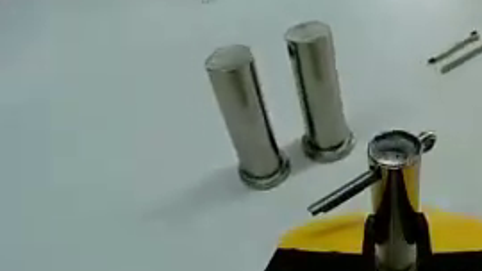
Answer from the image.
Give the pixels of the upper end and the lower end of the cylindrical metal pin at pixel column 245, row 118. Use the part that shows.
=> column 225, row 46 and column 270, row 188
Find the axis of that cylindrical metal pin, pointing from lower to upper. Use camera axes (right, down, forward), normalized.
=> (-0.25, -0.73, -0.63)
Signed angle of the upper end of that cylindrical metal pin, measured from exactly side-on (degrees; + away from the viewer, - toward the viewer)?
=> -39
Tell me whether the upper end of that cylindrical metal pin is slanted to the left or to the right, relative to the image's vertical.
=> left
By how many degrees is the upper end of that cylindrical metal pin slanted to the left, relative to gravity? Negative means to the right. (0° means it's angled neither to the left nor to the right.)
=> 0
